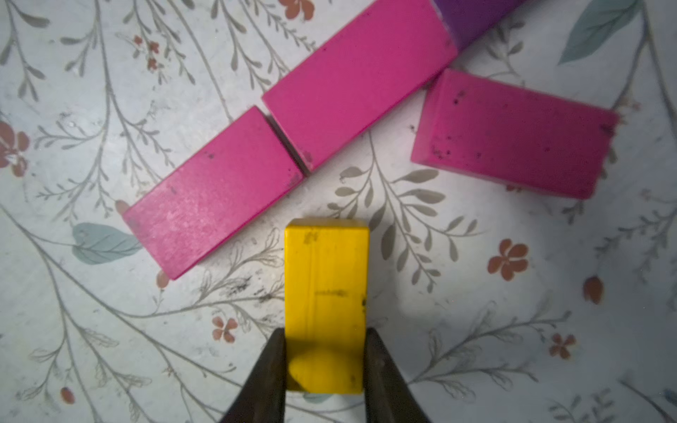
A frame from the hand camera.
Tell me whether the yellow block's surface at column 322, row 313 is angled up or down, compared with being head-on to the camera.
down

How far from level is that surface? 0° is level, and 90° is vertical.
3 degrees

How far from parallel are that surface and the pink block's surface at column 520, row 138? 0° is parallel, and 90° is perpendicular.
4 degrees

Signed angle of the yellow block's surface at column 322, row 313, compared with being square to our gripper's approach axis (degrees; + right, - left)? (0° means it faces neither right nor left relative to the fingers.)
1

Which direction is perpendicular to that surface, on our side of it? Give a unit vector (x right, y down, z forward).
[0.05, 0.10, -0.99]

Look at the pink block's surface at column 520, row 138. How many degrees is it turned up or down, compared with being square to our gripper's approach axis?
up by 18 degrees

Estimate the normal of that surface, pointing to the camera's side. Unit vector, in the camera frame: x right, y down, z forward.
[0.04, 0.16, -0.99]

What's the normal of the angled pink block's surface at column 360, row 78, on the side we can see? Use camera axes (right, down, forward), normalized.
[0.03, 0.12, -0.99]

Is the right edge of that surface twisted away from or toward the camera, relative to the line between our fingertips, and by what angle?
toward by 1 degree

